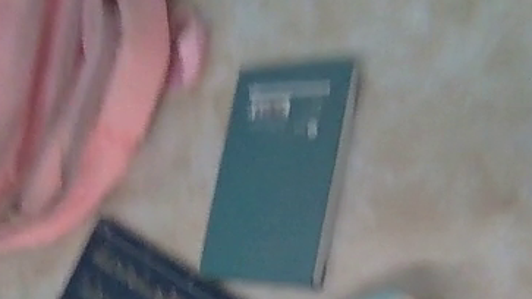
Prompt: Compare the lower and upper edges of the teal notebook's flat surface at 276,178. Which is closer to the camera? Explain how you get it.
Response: Normal (right, down, forward): [-0.54, -0.43, -0.72]
Result: lower

